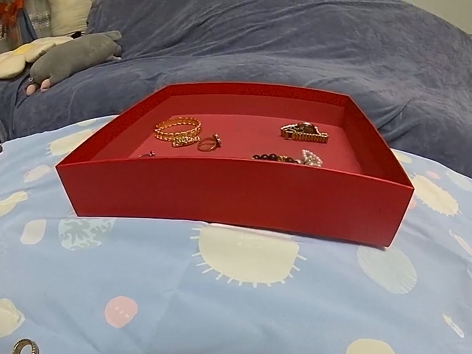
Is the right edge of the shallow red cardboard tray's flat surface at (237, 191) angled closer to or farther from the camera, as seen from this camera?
closer to the camera
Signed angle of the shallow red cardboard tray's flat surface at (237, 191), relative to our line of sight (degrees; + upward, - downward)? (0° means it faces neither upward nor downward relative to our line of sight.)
-34
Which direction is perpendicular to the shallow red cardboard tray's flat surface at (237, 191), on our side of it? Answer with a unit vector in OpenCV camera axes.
[-0.16, 0.50, -0.85]
